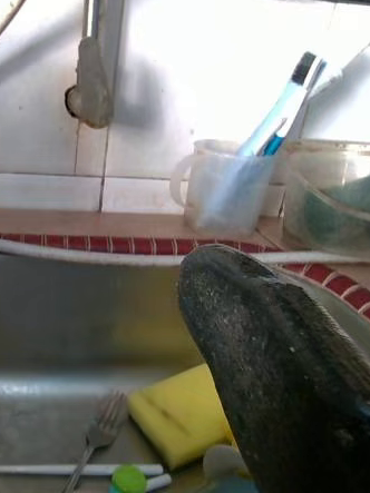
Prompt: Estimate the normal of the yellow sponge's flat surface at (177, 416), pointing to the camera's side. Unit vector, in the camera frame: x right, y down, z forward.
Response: x=0.00, y=-0.84, z=-0.54

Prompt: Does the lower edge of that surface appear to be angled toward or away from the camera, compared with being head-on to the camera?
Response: Toward the camera

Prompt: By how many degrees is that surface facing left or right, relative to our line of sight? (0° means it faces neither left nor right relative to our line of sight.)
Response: Right by 1°

